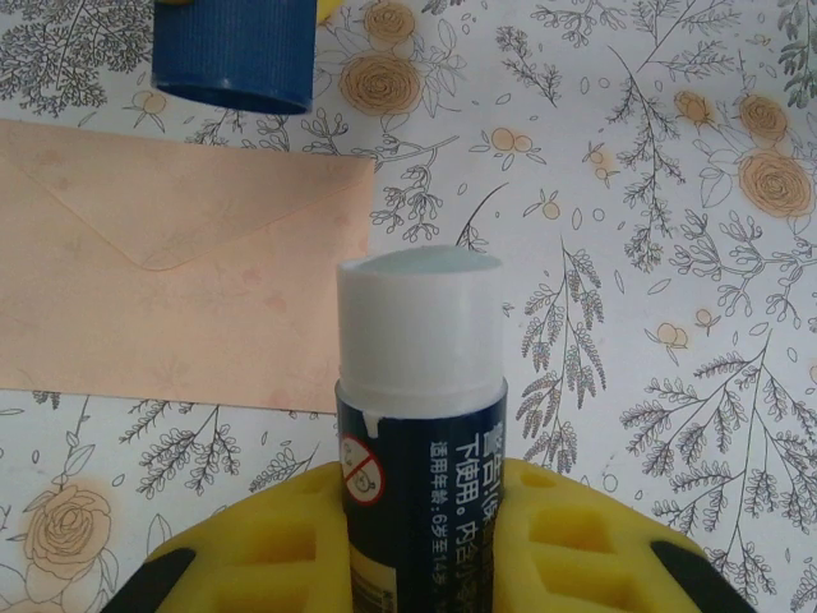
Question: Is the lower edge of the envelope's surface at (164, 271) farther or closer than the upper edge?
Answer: closer

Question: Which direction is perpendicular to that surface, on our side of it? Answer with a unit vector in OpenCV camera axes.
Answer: [0.09, -0.33, -0.94]

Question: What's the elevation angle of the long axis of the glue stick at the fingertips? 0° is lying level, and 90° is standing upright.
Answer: 28 deg

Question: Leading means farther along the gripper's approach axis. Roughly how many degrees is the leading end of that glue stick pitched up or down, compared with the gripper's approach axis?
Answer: up by 73 deg

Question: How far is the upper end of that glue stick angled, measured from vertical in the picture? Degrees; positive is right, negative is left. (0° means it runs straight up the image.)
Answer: 2

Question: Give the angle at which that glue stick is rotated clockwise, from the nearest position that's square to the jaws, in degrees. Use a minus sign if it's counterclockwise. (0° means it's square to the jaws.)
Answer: 3

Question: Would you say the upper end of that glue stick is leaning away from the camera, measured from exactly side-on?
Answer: no

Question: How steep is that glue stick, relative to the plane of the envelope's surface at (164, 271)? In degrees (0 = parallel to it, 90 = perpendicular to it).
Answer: 28 deg

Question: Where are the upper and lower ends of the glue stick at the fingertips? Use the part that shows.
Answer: (430, 247) and (414, 612)

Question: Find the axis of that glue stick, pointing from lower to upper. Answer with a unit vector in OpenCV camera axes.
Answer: [0.04, -0.99, -0.15]

